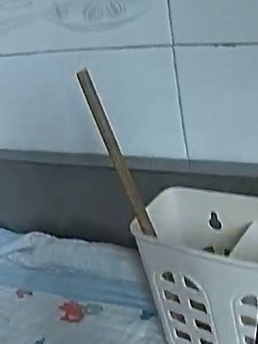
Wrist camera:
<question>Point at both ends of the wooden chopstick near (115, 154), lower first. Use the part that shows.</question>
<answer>(152, 238) and (81, 69)</answer>
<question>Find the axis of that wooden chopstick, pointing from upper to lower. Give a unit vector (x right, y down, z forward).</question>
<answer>x=0.38, y=0.88, z=0.28</answer>
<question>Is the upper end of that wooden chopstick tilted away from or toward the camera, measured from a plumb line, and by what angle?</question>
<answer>Away from the camera by 10°</answer>
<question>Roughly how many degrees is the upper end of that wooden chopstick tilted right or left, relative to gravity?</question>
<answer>Left by 11°</answer>
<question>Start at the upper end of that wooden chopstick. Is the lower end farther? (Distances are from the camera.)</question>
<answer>Yes</answer>
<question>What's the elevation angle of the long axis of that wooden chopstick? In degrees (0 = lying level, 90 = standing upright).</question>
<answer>76°</answer>
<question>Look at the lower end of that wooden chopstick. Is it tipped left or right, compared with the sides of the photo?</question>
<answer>Right</answer>
